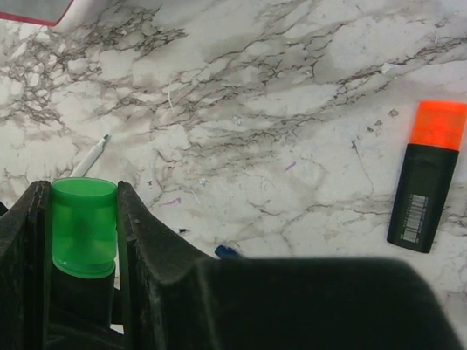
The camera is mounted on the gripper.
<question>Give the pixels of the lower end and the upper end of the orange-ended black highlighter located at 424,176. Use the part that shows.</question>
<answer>406,248 and 443,101</answer>
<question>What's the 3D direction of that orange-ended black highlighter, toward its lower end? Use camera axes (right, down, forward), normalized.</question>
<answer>[-0.23, 0.97, 0.02]</answer>
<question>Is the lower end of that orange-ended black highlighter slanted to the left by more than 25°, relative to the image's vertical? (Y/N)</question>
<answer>N</answer>
